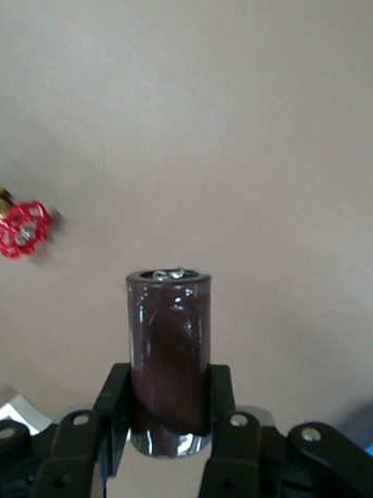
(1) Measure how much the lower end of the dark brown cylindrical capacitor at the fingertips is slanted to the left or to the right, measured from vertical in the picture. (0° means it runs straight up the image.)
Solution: left by 2 degrees
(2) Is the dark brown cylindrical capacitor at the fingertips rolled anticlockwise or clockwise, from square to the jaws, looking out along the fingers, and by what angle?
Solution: clockwise by 3 degrees
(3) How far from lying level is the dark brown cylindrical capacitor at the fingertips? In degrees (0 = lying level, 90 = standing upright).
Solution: 5 degrees
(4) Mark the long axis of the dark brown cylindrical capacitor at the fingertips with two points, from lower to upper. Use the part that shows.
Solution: (168,457) and (174,268)
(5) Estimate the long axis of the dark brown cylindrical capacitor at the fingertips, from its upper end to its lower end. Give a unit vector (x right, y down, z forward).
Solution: (-0.04, 1.00, 0.06)
